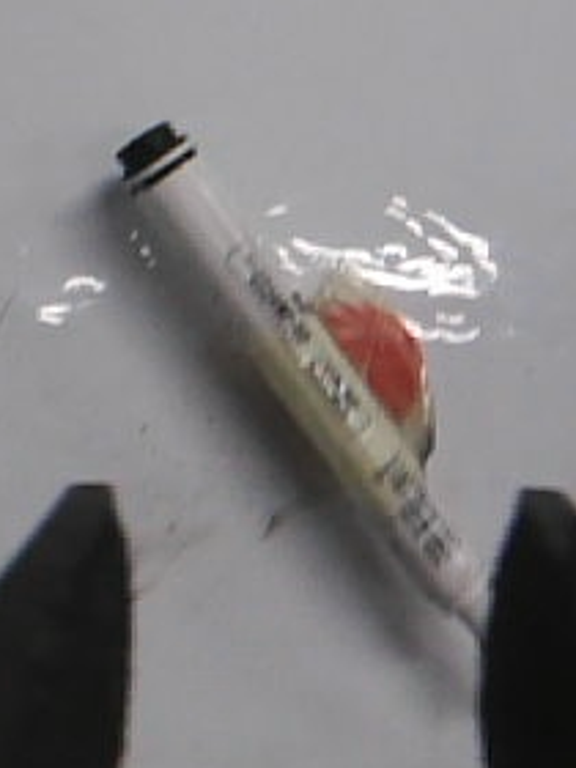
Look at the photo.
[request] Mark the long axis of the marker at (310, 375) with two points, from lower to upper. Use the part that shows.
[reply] (490, 628) and (139, 135)
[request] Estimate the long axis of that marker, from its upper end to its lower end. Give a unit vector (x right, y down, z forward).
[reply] x=0.57, y=0.79, z=0.21
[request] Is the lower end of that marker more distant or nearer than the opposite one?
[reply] more distant
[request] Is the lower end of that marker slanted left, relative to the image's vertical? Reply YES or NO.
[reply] NO
